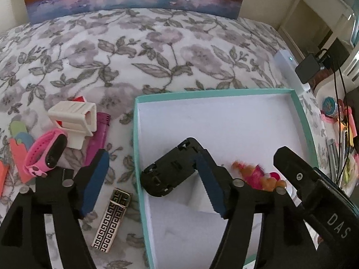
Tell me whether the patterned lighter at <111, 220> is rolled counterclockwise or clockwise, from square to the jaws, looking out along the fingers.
Clockwise
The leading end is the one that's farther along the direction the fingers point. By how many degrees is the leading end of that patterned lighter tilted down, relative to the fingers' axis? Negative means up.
-45
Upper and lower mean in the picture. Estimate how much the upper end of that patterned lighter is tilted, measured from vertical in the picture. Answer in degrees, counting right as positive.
23
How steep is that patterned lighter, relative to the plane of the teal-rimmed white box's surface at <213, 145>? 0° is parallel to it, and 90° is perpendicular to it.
4°
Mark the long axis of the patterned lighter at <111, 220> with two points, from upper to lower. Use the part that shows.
<124, 190> and <98, 250>
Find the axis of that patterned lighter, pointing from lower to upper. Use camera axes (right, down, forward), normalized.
x=0.27, y=-0.88, z=0.40
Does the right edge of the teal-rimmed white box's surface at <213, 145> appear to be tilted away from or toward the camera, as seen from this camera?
Away
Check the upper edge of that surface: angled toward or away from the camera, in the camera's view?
Away
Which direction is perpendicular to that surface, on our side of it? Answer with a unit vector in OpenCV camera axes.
x=0.20, y=-0.29, z=-0.93
